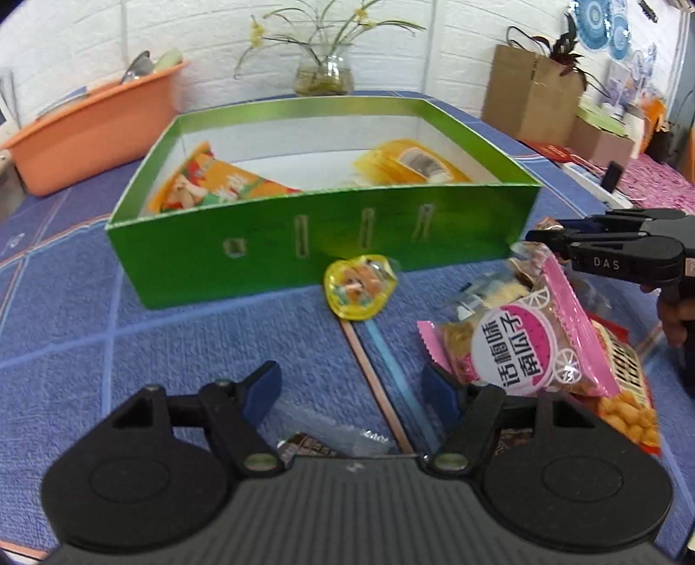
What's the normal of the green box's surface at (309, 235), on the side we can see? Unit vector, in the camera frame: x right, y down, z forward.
[0.23, 0.72, -0.66]
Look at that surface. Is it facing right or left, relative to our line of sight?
right
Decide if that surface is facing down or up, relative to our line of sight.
down
